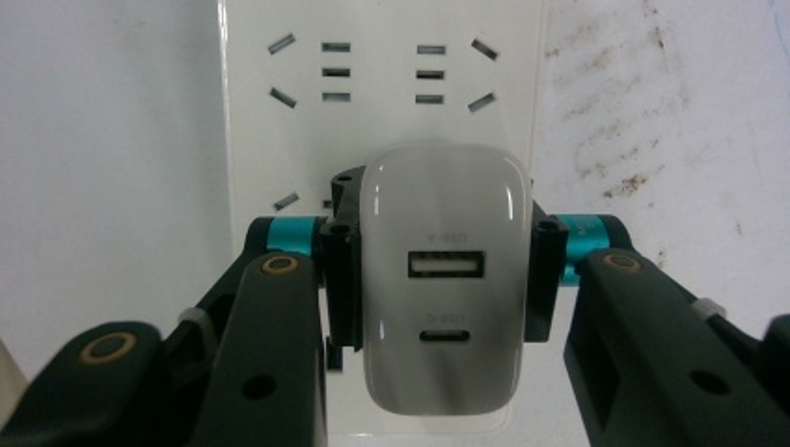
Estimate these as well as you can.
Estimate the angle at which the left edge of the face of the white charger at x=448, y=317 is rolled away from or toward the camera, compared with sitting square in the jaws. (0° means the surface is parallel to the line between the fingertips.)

Away by 2 deg.

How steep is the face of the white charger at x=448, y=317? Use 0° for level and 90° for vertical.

4 deg.

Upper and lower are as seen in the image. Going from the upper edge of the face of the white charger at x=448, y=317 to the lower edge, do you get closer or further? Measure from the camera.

Further.

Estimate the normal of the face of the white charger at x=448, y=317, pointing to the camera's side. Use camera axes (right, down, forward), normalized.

(-0.03, 0.27, -0.96)

